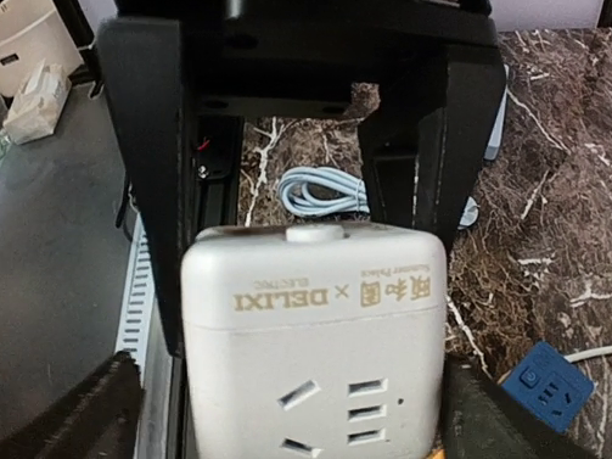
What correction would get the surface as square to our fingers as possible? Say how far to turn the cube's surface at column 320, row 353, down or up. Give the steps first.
Normal (right, down, forward): [0.18, 0.09, -0.98]
Fingers: [-0.03, -0.56, 0.83]
Result: Turn it 29 degrees down.
